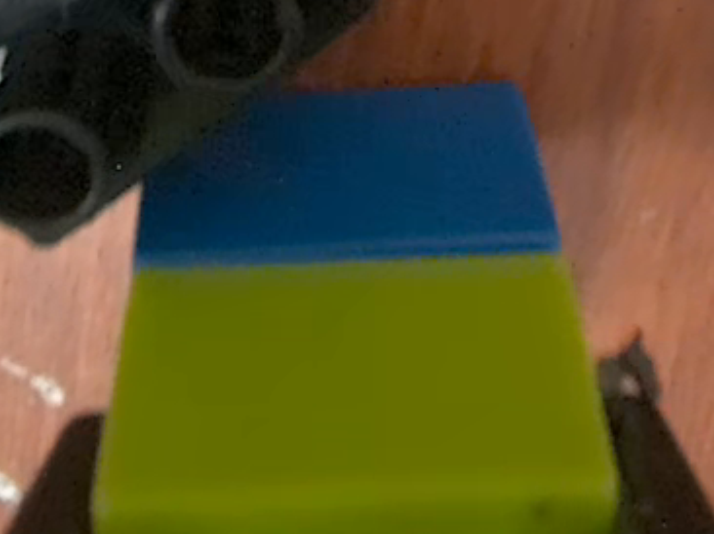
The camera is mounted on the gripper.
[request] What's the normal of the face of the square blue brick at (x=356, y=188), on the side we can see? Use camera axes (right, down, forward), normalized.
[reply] (-0.01, -0.69, -0.72)
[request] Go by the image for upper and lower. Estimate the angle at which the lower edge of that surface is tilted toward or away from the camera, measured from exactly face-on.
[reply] 47 deg toward
